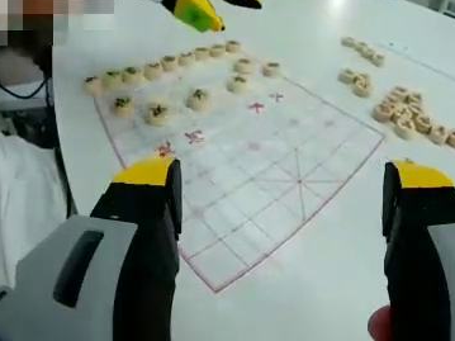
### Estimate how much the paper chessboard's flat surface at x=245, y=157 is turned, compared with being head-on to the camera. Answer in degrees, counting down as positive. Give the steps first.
Normal (right, down, forward): x=0.00, y=-0.60, z=-0.80
Result: -40

